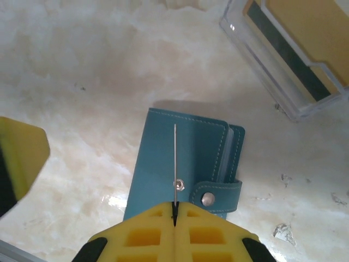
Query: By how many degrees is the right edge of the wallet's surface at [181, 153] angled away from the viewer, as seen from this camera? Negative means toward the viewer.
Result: -31
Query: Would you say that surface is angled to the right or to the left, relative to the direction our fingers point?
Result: left
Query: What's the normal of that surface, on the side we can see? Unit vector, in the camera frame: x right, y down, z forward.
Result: (-0.54, -0.11, -0.84)
